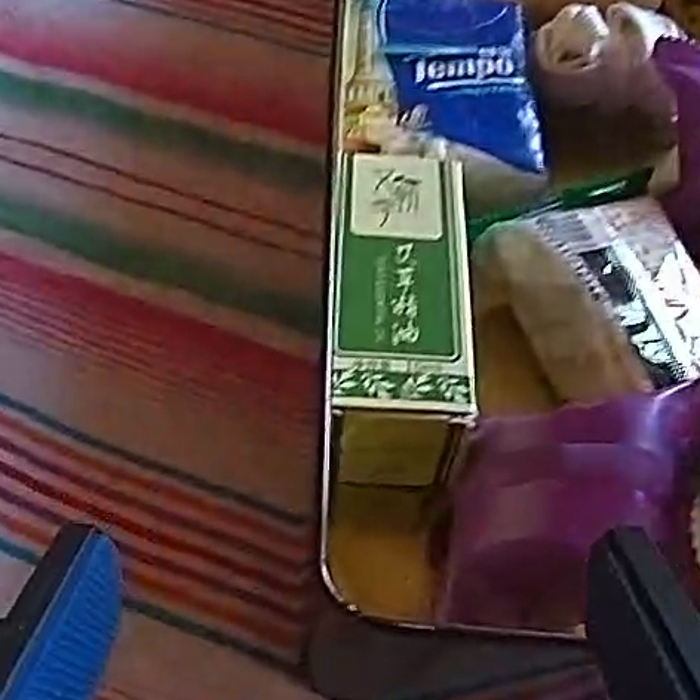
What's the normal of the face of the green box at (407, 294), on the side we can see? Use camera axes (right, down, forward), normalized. [0.07, -0.56, -0.82]
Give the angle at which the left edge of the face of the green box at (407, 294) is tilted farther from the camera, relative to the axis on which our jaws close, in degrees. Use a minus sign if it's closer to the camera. -3
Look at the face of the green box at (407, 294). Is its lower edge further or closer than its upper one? Closer
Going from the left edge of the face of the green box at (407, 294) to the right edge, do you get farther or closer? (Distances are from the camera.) Farther
